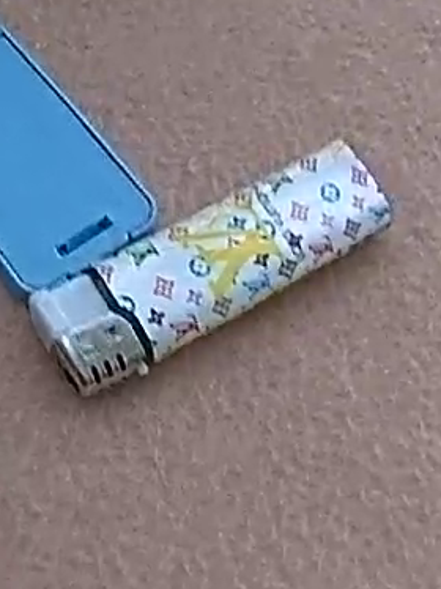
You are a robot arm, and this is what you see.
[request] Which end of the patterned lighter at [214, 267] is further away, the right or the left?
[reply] Right.
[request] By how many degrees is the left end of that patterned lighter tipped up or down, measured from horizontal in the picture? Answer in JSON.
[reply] {"direction": "down", "degrees": 29}
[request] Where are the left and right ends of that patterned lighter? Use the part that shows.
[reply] [47, 355] and [375, 174]
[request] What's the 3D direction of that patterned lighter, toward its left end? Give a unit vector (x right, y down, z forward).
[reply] (-0.82, 0.44, -0.37)
